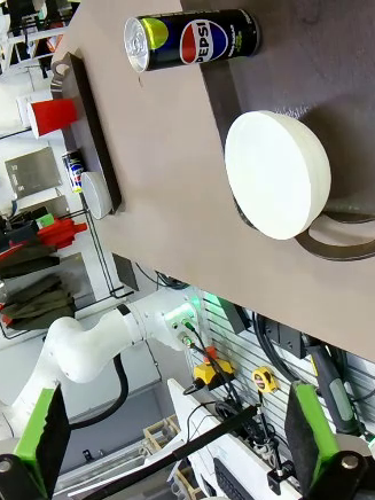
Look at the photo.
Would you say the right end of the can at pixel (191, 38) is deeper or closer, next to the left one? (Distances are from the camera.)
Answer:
deeper
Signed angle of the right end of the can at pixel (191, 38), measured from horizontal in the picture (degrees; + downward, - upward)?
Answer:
-7
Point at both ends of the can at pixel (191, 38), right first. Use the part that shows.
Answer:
(259, 32) and (125, 48)
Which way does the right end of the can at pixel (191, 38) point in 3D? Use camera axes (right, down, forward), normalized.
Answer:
(0.91, -0.29, 0.29)
